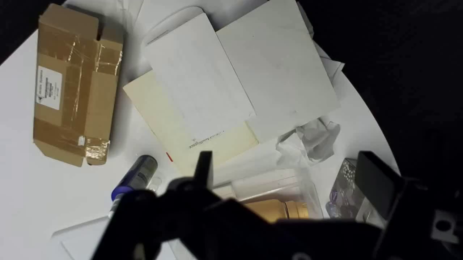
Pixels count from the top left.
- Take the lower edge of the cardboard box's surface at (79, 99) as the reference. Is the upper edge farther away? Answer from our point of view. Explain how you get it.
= Normal (right, down, forward): x=-0.05, y=0.35, z=-0.94
Result: No
